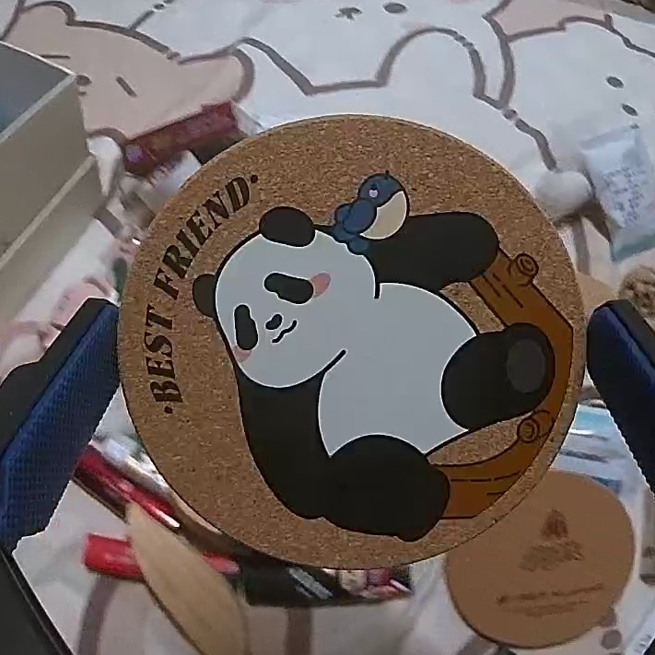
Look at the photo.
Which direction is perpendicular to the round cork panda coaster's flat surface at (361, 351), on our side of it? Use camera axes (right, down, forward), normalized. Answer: [0.00, 0.01, -1.00]
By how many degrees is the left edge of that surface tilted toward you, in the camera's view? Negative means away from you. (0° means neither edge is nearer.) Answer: 3
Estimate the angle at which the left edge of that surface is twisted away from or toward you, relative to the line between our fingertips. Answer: Toward me by 3 degrees.
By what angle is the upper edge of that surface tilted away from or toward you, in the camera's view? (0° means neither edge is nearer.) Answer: Toward me by 3 degrees.
